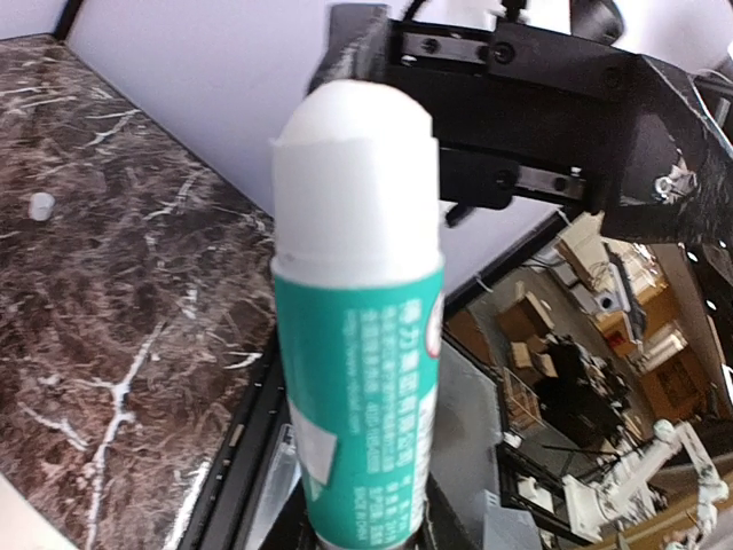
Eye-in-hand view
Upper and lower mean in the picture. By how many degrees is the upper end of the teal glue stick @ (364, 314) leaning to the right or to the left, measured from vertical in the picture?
left by 2 deg

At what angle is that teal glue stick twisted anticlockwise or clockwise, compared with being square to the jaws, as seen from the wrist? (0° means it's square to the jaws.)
anticlockwise by 1 deg

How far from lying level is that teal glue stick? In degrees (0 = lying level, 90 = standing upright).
42 deg

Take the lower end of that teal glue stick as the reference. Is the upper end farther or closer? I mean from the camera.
closer

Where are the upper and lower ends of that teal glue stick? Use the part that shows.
(353, 80) and (373, 549)

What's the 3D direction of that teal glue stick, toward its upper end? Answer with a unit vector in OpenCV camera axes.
x=-0.04, y=-0.96, z=-0.27

